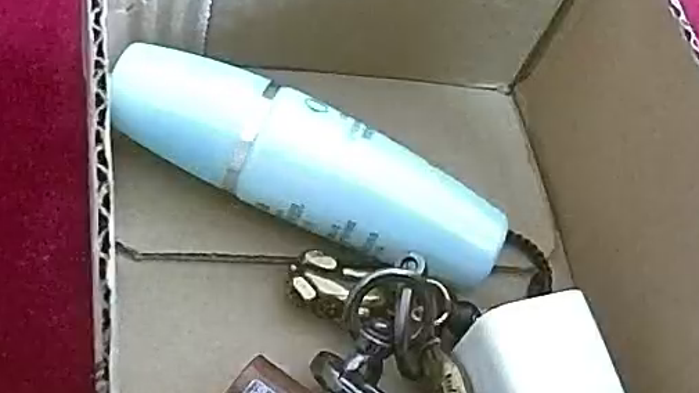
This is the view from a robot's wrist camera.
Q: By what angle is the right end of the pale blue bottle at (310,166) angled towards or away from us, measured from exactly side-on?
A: 3 degrees away from us
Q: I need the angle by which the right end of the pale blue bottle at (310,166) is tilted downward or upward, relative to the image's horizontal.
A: 26 degrees downward
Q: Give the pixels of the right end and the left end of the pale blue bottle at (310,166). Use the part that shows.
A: (505,268) and (110,76)
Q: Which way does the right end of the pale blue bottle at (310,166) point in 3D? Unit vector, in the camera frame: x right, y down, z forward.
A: x=0.89, y=0.44, z=0.10
